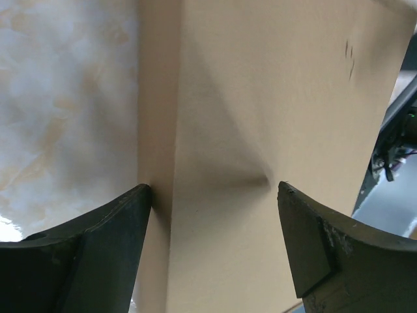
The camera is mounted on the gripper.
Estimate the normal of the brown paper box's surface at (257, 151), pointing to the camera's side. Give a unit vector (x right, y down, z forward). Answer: (0.51, 0.31, -0.80)
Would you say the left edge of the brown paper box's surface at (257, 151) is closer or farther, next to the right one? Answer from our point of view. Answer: Closer
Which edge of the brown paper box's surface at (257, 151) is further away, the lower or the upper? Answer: Lower
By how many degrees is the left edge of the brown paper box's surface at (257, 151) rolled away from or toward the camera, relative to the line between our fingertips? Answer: 32° toward
